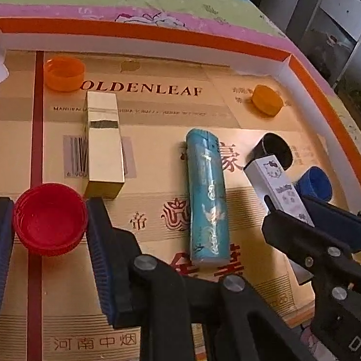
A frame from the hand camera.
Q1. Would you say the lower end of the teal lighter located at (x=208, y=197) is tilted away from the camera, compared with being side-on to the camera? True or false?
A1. False.

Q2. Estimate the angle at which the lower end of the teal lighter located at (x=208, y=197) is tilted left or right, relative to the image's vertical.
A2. 6 deg right.

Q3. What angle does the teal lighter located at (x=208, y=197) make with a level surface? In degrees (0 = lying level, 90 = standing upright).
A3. 4 deg.

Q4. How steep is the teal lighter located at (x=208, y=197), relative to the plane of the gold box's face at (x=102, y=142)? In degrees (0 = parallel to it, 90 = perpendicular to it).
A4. 1 deg.

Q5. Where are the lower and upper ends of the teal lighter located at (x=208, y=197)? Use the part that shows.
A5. (x=212, y=267) and (x=197, y=127)

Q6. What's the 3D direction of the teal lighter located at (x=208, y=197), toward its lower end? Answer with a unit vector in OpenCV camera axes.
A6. (0.08, 0.87, -0.48)

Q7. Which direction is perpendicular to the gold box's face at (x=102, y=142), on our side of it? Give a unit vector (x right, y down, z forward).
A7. (0.39, -0.46, -0.80)

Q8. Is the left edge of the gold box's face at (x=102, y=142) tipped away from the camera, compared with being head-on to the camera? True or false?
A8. False.

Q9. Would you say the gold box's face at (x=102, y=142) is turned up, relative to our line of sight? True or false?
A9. True.

